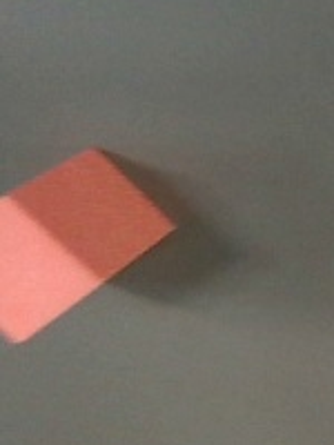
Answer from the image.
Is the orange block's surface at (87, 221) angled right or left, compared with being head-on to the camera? right
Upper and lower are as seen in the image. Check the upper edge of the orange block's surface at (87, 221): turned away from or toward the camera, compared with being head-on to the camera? away from the camera
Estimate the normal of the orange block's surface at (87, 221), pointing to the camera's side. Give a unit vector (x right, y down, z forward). [0.53, -0.46, -0.71]
